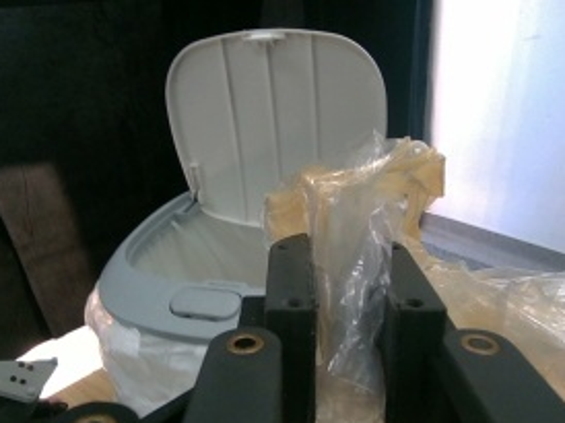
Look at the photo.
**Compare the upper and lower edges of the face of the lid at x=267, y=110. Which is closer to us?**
the upper edge

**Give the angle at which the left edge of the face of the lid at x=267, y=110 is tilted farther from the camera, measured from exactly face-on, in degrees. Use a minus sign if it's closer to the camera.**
19

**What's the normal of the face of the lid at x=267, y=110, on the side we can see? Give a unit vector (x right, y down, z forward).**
(-0.28, 0.45, -0.85)

